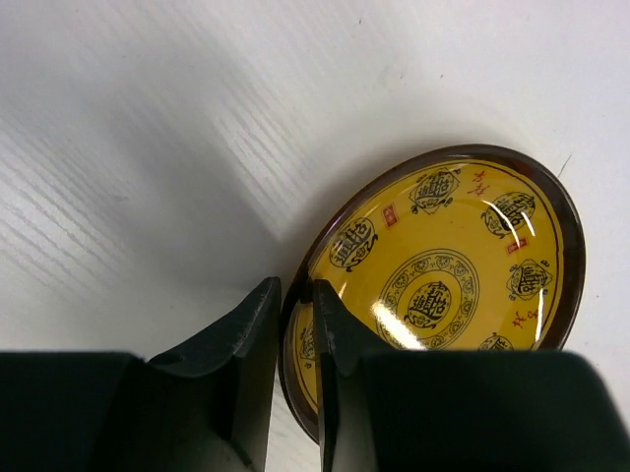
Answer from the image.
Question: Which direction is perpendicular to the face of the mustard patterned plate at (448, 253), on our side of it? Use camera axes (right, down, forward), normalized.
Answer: (0.29, 0.29, -0.91)

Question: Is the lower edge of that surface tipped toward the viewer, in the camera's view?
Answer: No.

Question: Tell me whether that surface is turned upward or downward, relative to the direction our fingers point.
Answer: Upward.

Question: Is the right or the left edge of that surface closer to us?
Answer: The left edge.

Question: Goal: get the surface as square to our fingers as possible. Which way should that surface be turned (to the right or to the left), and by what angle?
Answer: Turn it 19° to the left.

